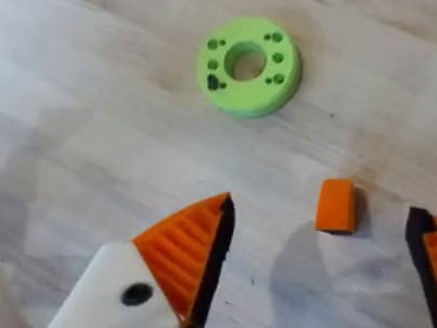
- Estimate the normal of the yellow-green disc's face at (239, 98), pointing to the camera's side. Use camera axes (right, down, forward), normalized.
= (-0.37, -0.23, -0.90)
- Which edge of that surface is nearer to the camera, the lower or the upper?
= Lower
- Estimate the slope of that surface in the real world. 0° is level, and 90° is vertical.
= 1°
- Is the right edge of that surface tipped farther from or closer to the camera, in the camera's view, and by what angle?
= 20° closer
